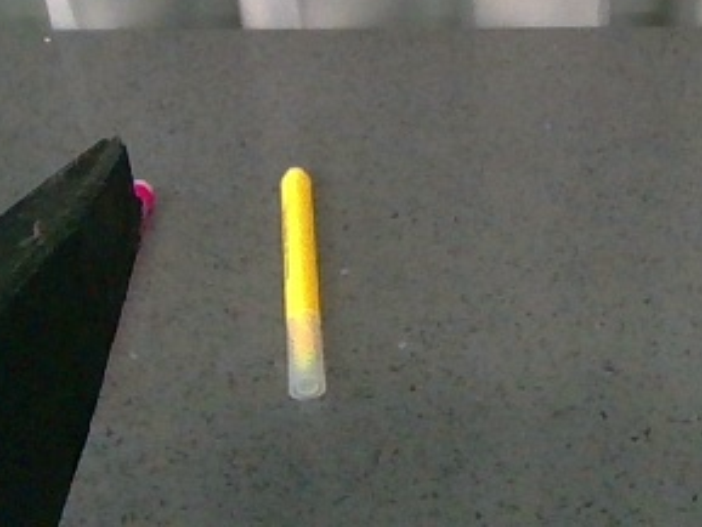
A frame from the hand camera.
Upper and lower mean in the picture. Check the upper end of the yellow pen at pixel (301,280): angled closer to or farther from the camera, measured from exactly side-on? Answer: Farther from the camera.
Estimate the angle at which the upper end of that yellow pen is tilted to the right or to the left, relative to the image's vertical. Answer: To the left by 3 degrees.
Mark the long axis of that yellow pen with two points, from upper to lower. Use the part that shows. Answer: (295,168) and (307,399)
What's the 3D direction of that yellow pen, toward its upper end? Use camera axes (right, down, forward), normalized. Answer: [-0.09, -0.75, 0.66]
